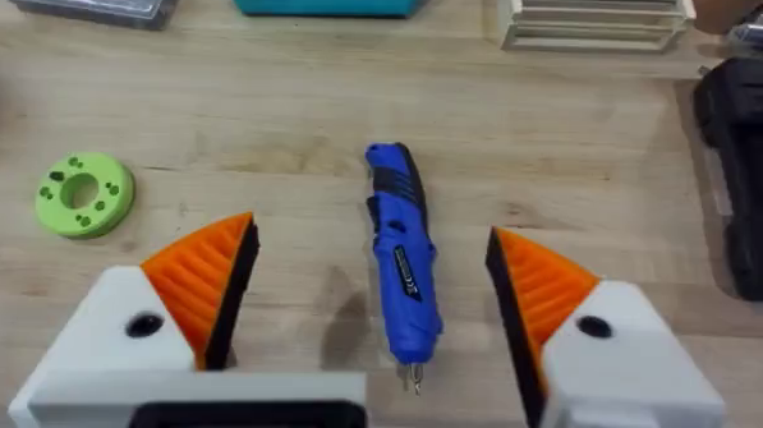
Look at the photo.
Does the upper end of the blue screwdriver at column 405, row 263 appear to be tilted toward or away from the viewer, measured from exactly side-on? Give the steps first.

Ends: upper column 393, row 141; lower column 417, row 395
Axis, lower to upper (right, down, forward): x=-0.07, y=-0.93, z=0.36
Result: Away.

